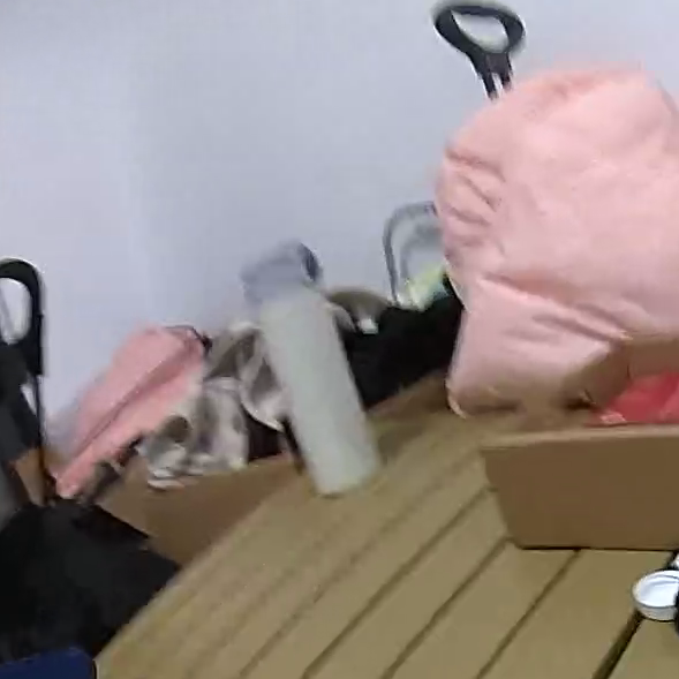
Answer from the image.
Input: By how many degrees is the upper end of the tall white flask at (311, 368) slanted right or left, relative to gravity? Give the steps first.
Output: Ends: upper (274, 249); lower (353, 487)
Axis, lower to upper (right, down, forward): x=-0.33, y=-0.93, z=-0.14
Up: x=-0.35, y=-0.93, z=-0.11
Result: 1° right
